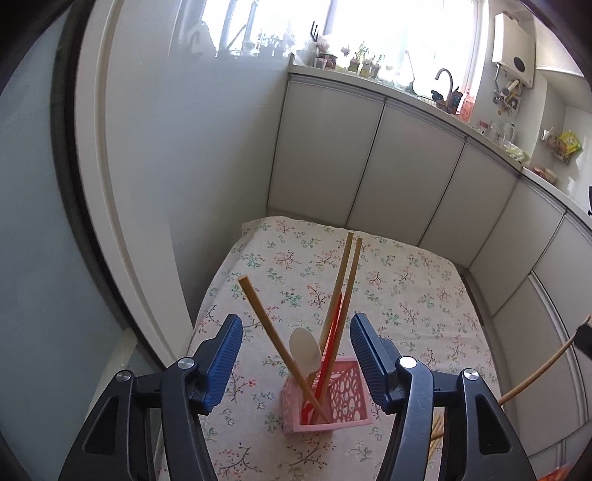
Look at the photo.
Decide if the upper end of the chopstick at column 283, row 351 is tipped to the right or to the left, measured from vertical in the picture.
left
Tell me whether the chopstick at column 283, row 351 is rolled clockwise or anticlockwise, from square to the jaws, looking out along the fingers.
anticlockwise
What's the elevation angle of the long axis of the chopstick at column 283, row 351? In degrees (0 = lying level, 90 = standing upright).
55 deg
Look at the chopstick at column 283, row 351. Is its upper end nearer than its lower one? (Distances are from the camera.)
yes
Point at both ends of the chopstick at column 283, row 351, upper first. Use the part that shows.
column 241, row 276 and column 328, row 423
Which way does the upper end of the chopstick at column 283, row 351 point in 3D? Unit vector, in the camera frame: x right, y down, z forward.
[-0.34, -0.89, -0.29]
